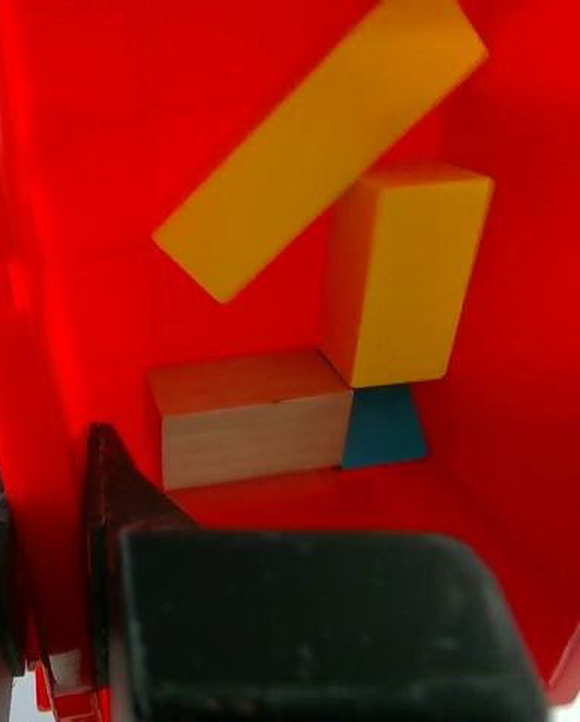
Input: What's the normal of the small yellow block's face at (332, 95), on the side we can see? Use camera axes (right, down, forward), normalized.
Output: [0.39, 0.34, -0.85]
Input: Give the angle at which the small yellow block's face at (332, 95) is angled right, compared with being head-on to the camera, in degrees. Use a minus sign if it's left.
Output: 27
